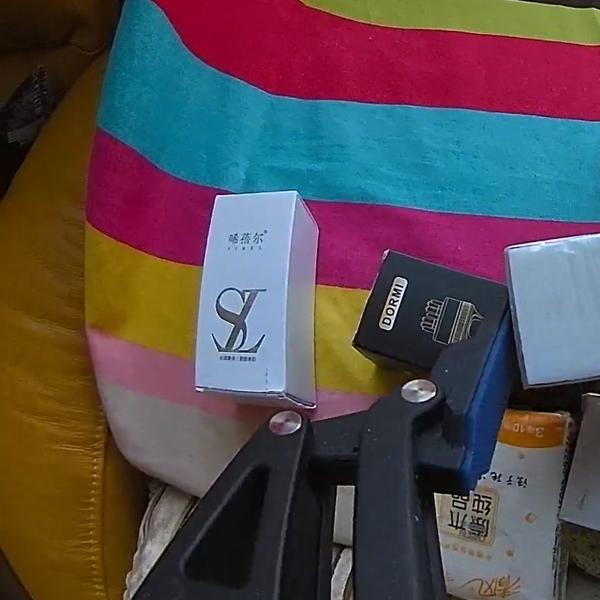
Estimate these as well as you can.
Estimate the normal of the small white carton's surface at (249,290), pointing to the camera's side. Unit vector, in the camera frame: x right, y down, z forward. x=-0.33, y=-0.31, z=-0.89
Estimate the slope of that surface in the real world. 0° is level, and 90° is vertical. 0°
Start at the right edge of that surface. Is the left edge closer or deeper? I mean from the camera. deeper
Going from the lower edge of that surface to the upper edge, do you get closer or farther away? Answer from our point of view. farther away
